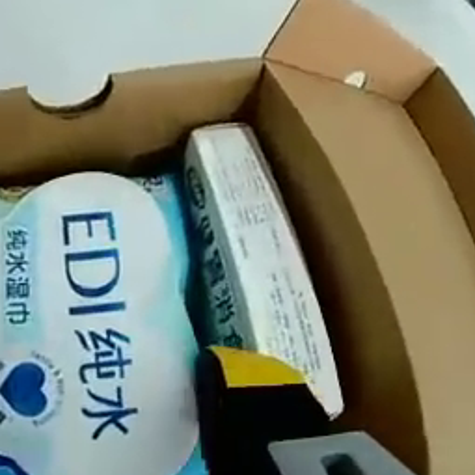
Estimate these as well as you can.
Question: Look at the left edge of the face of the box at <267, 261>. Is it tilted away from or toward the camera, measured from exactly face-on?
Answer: Toward

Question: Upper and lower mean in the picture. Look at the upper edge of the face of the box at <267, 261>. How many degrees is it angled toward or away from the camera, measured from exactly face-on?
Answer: 21° away

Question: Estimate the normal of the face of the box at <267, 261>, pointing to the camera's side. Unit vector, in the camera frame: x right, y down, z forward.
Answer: x=0.30, y=-0.39, z=-0.87

